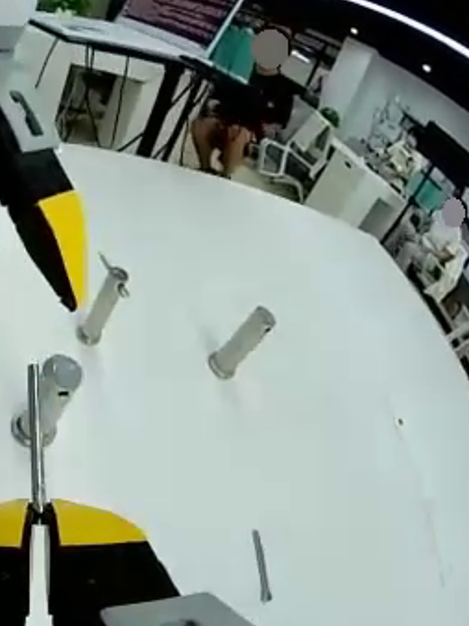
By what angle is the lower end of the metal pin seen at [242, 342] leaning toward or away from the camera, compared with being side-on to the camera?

Away by 33 deg.

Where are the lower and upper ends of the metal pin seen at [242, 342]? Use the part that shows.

[213, 372] and [270, 312]

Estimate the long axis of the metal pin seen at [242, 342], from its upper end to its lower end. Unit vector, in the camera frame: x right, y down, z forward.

x=-0.58, y=0.64, z=0.51

